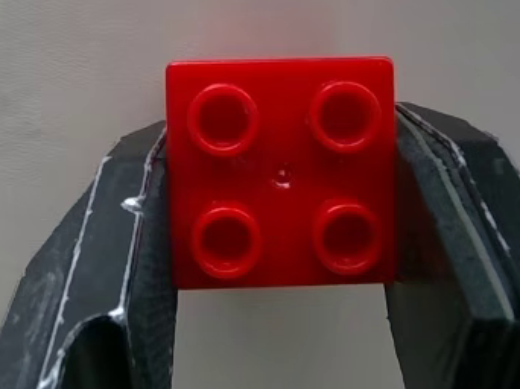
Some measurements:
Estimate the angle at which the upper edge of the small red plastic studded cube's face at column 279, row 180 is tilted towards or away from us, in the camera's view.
towards by 7 degrees
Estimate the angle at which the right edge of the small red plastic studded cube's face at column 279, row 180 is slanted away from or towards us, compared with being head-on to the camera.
away by 5 degrees
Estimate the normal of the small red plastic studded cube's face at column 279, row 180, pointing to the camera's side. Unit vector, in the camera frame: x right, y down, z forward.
(0.05, 0.15, -0.99)
